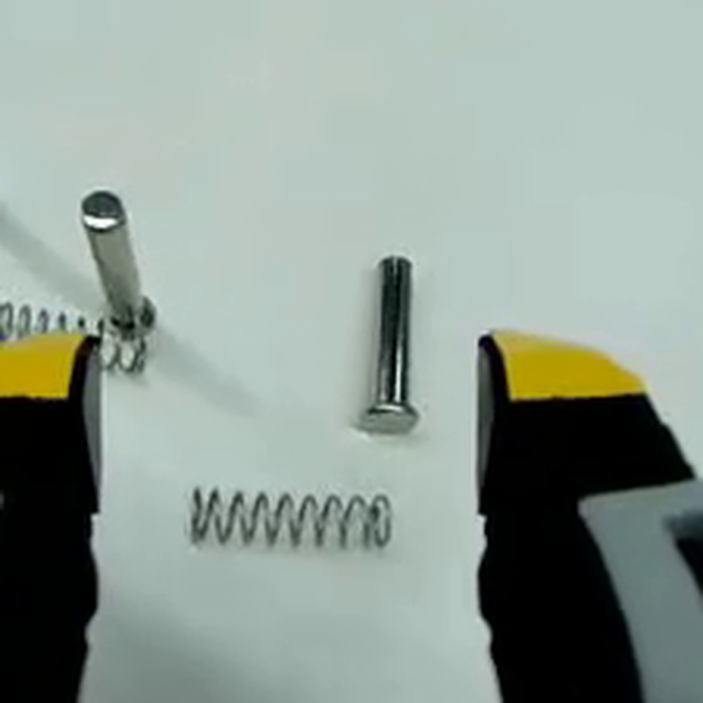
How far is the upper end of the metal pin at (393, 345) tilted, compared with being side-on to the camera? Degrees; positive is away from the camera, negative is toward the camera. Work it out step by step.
Ends: upper (396, 257); lower (388, 433)
Axis, lower to upper (right, down, forward): x=0.07, y=-0.86, z=0.50
Result: 32
